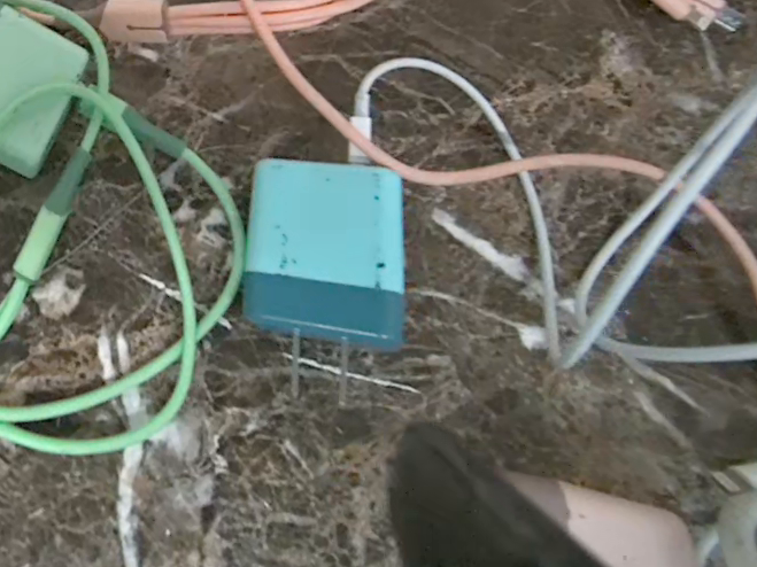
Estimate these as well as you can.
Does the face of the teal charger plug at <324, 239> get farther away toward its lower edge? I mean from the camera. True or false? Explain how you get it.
Normal (right, down, forward): (0.00, -0.17, -0.99)
Result: false

